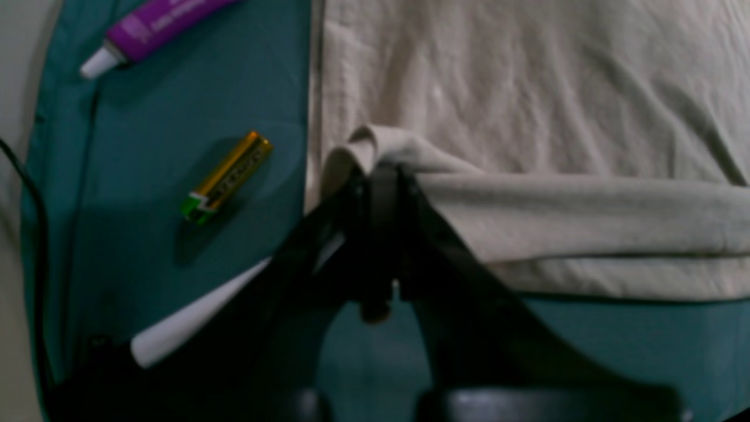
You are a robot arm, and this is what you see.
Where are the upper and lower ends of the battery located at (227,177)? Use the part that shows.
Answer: (265,138) and (186,220)
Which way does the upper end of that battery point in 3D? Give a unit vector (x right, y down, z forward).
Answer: x=0.60, y=-0.76, z=0.24
